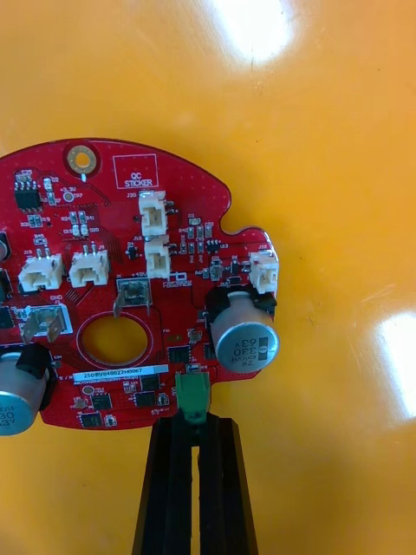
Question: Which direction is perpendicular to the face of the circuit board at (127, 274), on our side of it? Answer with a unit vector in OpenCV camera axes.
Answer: (0.12, 0.43, -0.89)

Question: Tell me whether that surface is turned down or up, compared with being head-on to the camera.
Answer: down

